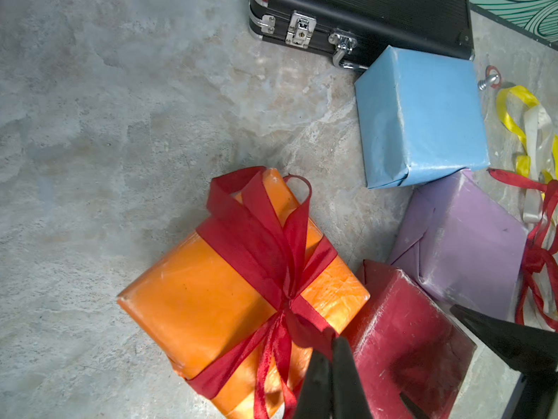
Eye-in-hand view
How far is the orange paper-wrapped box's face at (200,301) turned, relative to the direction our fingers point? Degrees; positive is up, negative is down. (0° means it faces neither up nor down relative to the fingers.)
32
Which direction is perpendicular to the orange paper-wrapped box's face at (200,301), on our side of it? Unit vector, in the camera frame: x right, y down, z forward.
x=0.05, y=-0.10, z=-0.99
